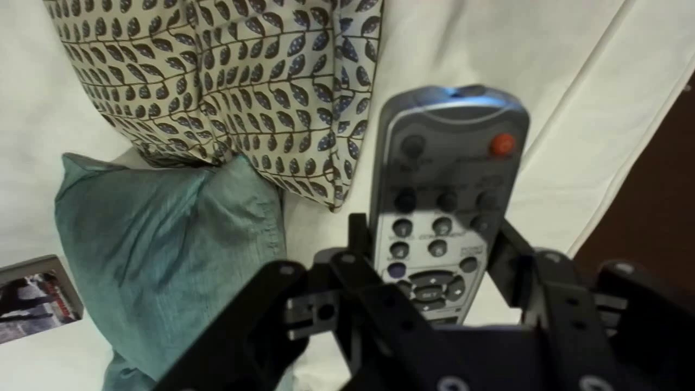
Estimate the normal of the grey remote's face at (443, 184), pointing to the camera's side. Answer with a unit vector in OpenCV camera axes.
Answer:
x=0.06, y=0.54, z=-0.84
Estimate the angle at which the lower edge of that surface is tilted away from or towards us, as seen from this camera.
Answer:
32° away
